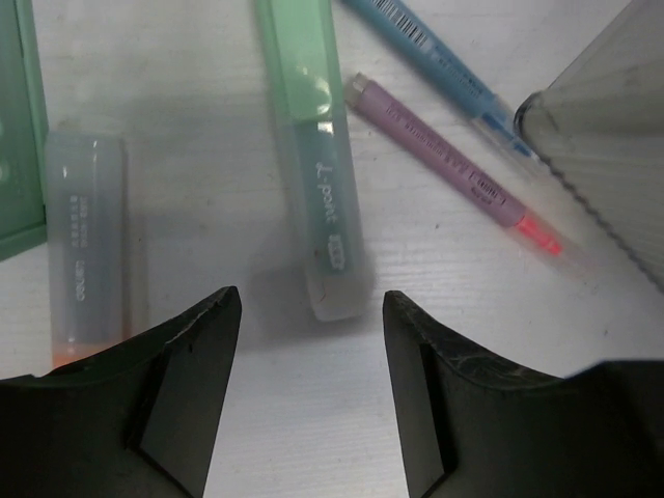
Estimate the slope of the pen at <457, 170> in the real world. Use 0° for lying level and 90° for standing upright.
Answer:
0°.
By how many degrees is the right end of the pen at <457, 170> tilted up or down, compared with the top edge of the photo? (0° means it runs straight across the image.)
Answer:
Down by 39°.
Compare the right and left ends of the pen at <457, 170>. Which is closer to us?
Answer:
The left end.
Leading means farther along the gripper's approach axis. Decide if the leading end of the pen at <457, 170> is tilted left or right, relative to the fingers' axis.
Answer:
Left.
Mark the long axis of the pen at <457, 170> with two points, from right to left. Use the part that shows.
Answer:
<574, 265> and <348, 82>
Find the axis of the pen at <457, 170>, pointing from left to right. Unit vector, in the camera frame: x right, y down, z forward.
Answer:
[0.80, 0.55, 0.23]
